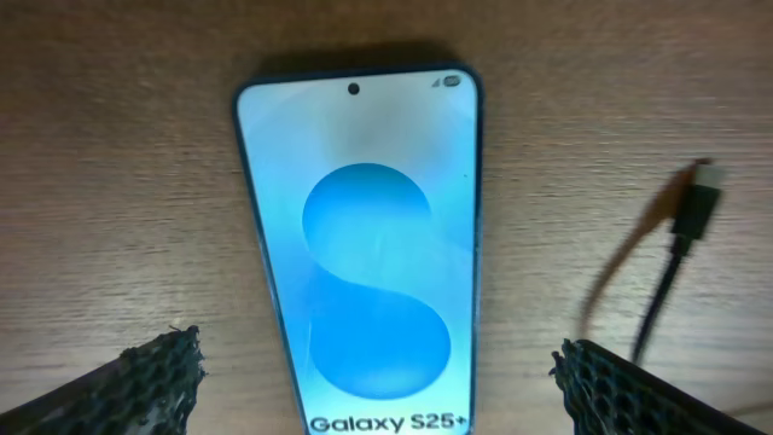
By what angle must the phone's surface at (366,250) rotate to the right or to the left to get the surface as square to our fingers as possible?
0°
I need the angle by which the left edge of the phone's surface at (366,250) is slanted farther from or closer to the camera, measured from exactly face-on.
farther from the camera by 3°
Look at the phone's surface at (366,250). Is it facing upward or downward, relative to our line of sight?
downward
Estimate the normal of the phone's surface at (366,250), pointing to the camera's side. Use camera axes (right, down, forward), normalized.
[-0.01, 0.39, -0.92]
